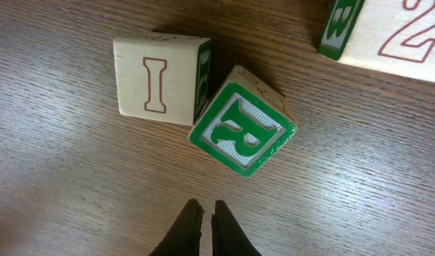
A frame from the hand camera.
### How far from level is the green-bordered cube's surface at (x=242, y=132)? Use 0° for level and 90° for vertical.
1°

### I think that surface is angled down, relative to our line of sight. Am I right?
yes

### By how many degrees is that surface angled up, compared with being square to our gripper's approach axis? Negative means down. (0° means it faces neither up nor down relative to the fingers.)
0

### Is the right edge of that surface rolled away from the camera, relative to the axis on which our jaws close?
no

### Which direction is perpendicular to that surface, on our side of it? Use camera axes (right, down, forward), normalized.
[-0.15, 0.40, -0.90]

